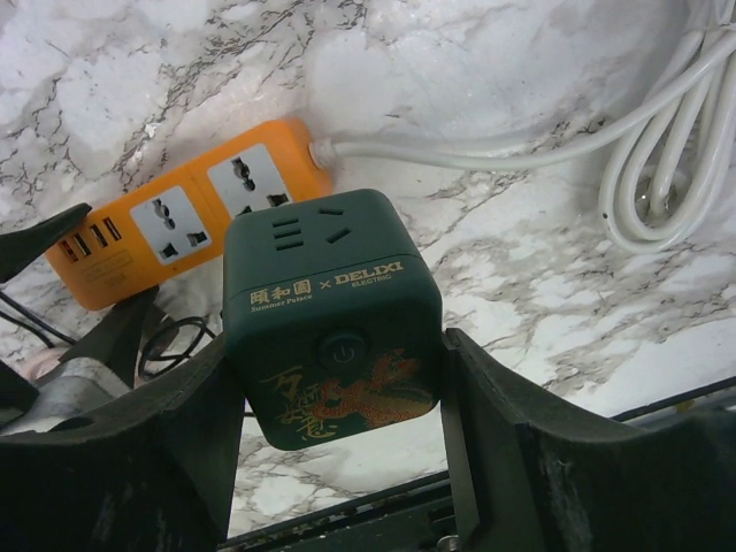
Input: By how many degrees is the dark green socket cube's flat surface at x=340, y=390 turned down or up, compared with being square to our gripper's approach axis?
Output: 14° up
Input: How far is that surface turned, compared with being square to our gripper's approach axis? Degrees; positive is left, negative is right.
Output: -14
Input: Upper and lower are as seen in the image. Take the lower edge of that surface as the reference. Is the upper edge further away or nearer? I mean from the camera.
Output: nearer
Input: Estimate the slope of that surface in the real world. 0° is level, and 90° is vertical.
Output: 18°
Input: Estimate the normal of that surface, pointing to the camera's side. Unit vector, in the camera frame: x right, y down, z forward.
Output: (0.23, 0.56, -0.79)
